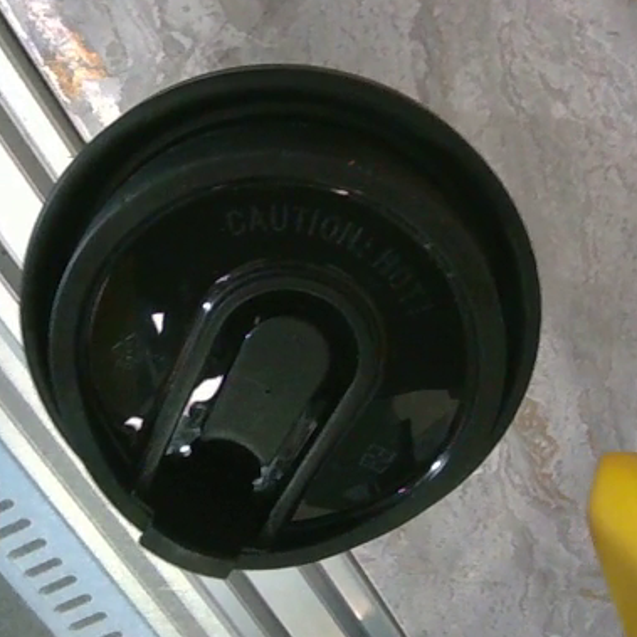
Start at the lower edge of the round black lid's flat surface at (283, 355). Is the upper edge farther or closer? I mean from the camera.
Closer.
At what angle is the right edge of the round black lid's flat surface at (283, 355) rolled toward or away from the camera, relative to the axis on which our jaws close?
2° toward.
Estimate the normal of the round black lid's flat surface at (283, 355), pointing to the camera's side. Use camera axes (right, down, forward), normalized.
[0.01, 0.38, -0.93]
